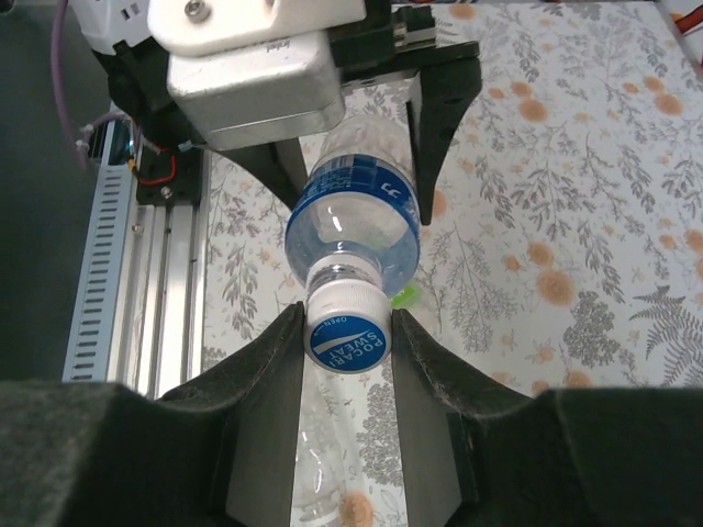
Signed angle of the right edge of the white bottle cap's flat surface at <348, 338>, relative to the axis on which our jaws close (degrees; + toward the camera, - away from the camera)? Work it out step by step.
Normal (right, down, forward): [0.00, 0.52, -0.85]
Line between the fingertips: [1.00, 0.00, -0.01]
Result: -1

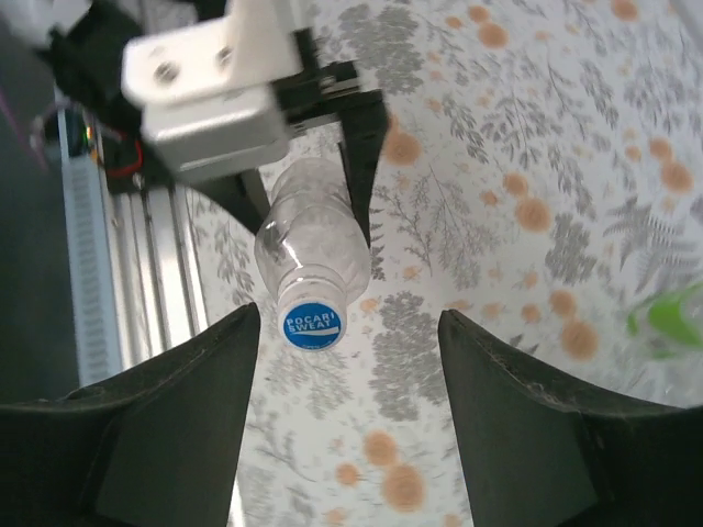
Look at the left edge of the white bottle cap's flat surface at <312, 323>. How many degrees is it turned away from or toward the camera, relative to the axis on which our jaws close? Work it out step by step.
Normal (right, down, forward): [0.08, 0.41, -0.91]
Line between the fingertips: [1.00, 0.00, -0.01]
Result: 5° toward the camera.

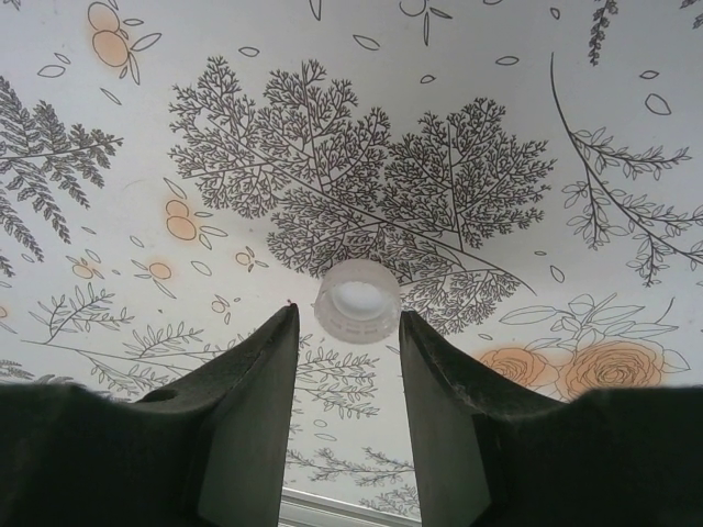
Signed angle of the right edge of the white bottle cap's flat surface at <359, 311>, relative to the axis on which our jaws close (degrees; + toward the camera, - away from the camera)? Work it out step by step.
Normal (right, down, forward): [-0.05, 0.38, -0.92]
Line between the fingertips: [1.00, 0.00, -0.01]
Result: 3

